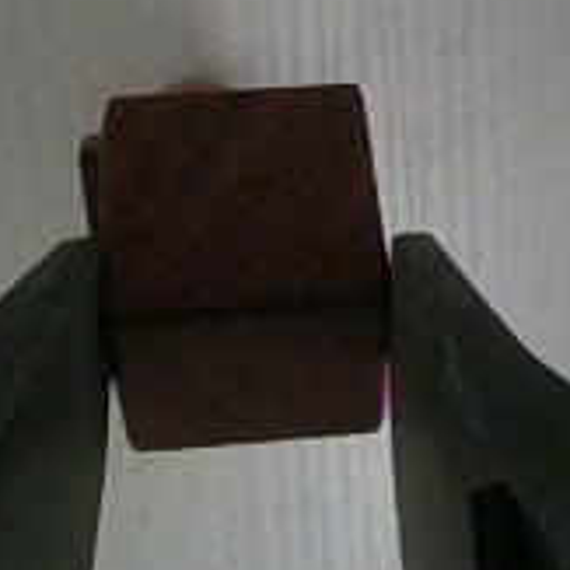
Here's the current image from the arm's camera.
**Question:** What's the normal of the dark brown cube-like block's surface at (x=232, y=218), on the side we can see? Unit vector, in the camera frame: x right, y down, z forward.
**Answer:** x=0.05, y=-0.31, z=-0.95

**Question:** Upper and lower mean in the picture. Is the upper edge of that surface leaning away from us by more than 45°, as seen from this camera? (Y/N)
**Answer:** N

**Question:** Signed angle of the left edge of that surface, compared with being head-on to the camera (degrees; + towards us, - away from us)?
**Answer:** 1

